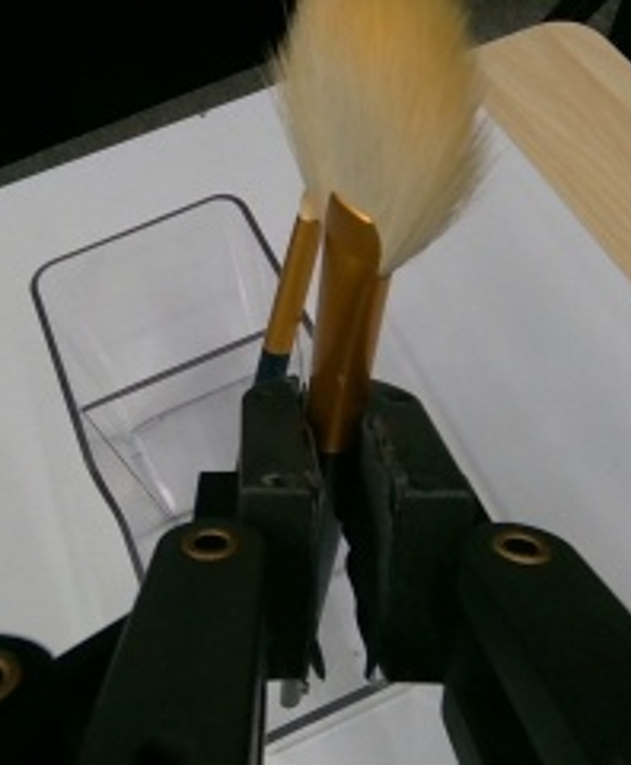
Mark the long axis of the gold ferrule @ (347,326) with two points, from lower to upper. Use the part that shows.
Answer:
(333,452) and (362,197)
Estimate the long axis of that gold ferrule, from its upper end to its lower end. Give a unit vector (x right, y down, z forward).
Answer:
[-0.08, 0.86, 0.50]
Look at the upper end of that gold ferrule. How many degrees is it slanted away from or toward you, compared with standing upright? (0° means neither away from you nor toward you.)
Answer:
33 degrees away.
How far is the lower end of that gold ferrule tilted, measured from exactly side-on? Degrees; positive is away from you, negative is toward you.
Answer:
26
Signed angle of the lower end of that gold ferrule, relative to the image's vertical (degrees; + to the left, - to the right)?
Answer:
7
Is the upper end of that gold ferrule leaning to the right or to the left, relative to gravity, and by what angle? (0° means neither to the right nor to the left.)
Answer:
6 degrees right.
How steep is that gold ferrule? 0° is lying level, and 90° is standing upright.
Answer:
57 degrees.
